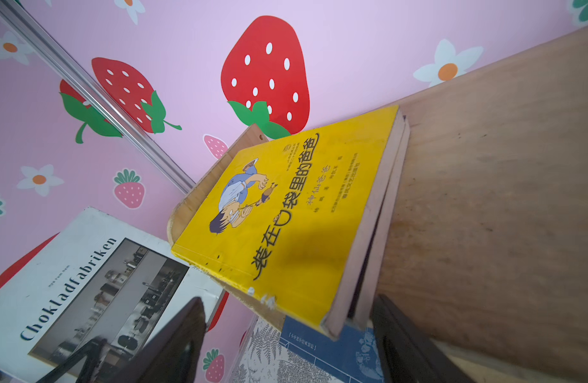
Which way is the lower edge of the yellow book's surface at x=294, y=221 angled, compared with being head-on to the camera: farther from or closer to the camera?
Closer to the camera
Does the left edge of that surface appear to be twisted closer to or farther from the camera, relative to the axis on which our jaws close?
Farther from the camera
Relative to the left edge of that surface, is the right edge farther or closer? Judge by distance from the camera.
Closer
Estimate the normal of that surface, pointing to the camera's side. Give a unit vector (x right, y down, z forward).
[-0.56, -0.64, -0.52]
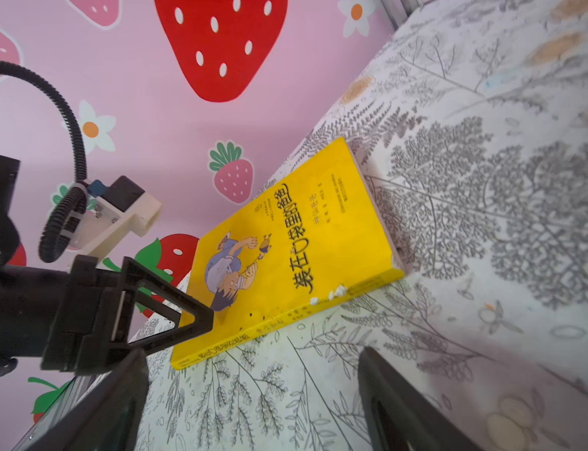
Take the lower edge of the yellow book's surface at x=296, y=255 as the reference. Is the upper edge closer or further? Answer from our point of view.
Further
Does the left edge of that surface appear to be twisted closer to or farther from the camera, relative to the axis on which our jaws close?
Farther from the camera
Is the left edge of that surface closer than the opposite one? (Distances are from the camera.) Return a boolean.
False
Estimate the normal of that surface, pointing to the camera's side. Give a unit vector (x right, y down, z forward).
[-0.59, -0.55, -0.59]
